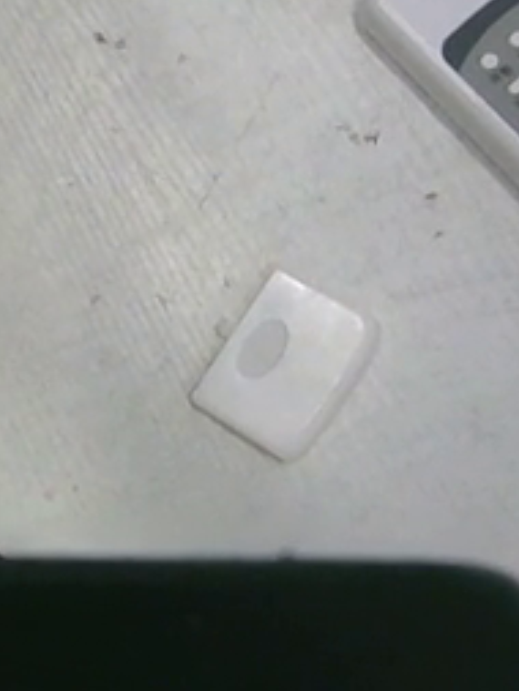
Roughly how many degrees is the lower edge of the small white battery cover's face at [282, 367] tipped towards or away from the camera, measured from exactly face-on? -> towards by 6°
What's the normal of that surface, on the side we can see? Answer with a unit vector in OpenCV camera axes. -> x=0.11, y=-0.12, z=-0.99
